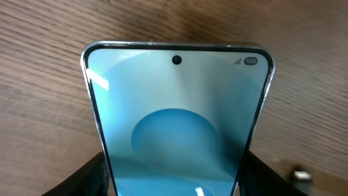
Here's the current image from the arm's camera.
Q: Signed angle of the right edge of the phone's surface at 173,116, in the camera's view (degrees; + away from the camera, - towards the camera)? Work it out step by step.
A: Normal (right, down, forward): [0.00, 0.45, -0.89]
Result: 0
